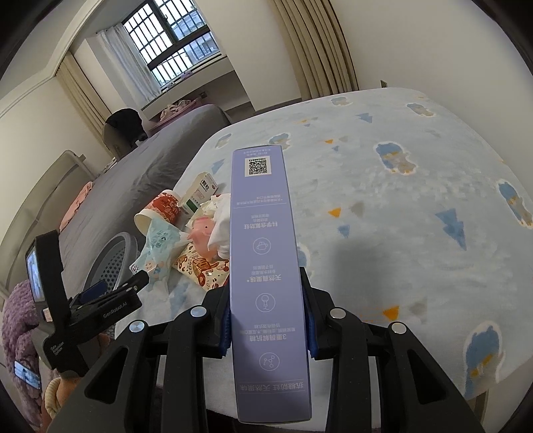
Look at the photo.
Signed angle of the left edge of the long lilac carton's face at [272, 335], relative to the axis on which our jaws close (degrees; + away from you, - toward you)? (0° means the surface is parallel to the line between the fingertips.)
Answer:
3
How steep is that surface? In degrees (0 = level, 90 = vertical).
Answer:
21 deg
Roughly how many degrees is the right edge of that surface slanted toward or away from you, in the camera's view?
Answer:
2 deg toward
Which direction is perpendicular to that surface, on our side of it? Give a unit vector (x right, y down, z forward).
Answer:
(-0.06, -0.53, -0.85)
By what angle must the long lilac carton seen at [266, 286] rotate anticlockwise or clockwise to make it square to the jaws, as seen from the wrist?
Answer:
Turn it 6 deg clockwise
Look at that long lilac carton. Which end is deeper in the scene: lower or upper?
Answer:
Upper
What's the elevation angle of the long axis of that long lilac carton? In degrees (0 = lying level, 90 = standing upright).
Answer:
14 deg
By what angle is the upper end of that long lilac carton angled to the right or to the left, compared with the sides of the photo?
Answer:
4 deg left
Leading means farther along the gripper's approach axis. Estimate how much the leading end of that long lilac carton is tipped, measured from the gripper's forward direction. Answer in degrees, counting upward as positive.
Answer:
48
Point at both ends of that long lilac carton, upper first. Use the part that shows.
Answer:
[257, 146] and [277, 423]
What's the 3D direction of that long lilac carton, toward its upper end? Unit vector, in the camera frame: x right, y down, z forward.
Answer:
(-0.07, -0.87, 0.50)
